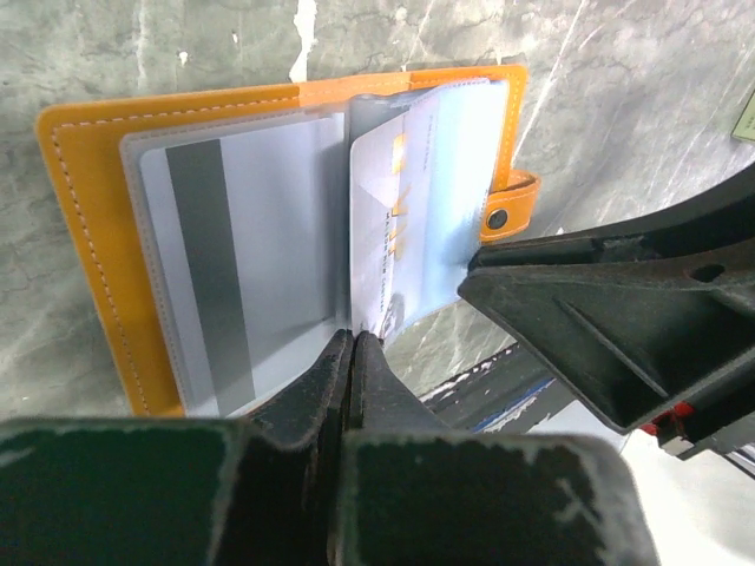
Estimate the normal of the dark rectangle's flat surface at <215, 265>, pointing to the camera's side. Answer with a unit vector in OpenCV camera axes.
x=0.65, y=0.43, z=-0.62

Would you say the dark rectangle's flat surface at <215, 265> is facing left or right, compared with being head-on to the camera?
Right

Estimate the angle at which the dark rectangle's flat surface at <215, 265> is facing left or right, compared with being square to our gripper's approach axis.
42° right

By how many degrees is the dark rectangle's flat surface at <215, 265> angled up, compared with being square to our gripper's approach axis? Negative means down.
14

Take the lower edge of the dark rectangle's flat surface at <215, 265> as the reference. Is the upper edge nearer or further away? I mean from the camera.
Nearer

